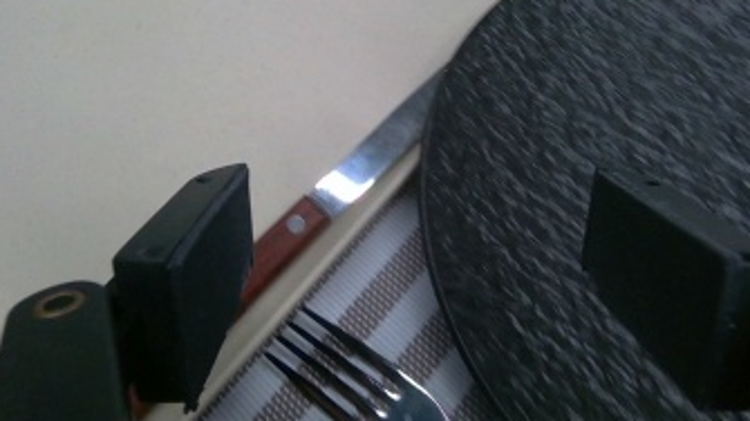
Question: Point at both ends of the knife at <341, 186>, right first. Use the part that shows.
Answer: <447, 80> and <229, 297>

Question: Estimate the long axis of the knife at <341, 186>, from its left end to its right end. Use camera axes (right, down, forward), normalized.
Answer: [0.65, -0.69, 0.31]

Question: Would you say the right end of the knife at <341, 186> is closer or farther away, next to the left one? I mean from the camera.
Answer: farther away

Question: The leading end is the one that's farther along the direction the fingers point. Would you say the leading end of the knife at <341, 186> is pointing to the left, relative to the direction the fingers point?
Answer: no

